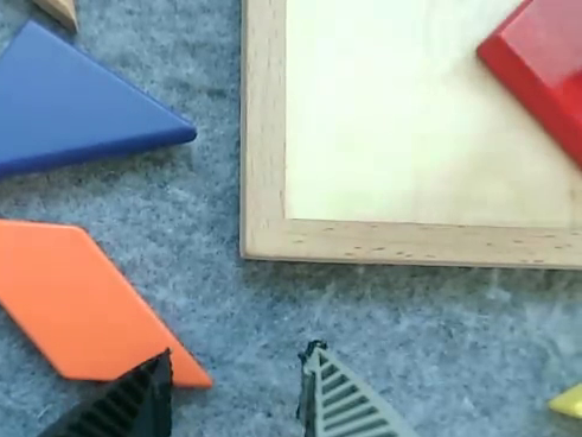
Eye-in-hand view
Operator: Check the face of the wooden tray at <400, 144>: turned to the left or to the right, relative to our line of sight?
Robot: right
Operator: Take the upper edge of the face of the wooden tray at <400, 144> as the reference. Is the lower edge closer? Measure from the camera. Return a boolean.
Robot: true
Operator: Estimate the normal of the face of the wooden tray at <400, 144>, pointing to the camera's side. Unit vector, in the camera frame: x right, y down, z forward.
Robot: [0.25, -0.19, -0.95]
